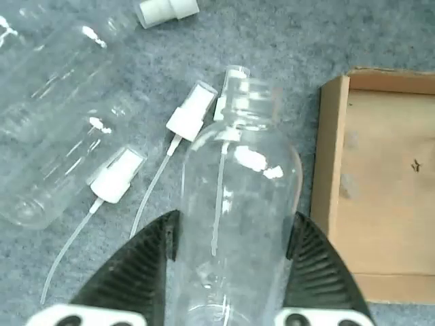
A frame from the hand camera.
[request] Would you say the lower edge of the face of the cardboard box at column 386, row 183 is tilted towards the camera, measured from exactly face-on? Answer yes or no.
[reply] no
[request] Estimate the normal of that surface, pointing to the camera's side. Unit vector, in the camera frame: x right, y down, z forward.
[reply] x=0.02, y=0.09, z=-1.00
